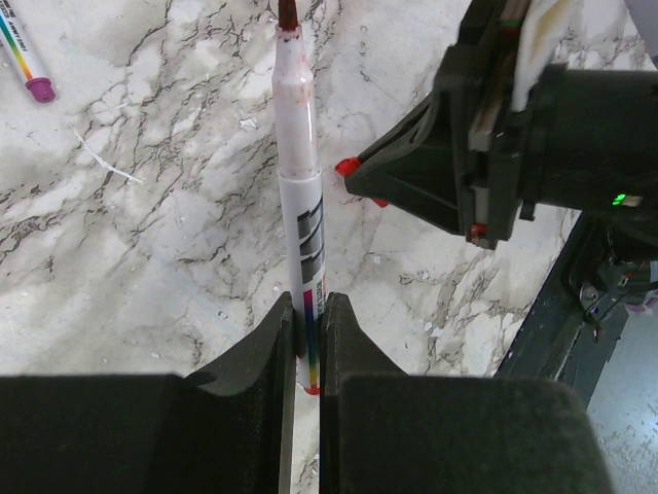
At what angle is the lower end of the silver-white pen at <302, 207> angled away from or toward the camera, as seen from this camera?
43° away from the camera.
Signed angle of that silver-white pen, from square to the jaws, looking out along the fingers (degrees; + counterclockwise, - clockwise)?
0
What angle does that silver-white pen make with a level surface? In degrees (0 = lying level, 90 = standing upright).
38°.
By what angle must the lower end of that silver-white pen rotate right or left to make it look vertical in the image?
Turn it 3° left.
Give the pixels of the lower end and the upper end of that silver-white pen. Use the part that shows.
<313, 395> and <289, 0>
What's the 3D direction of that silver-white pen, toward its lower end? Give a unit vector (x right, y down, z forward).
(0.01, 0.77, 0.64)
